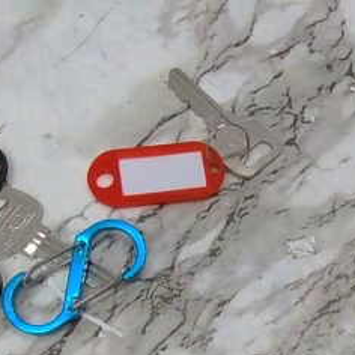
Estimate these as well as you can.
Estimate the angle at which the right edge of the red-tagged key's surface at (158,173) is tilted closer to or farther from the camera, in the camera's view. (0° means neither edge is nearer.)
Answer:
closer by 7°
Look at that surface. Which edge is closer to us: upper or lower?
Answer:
lower
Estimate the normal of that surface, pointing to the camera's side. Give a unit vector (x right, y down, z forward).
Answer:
x=-0.09, y=-0.47, z=-0.88
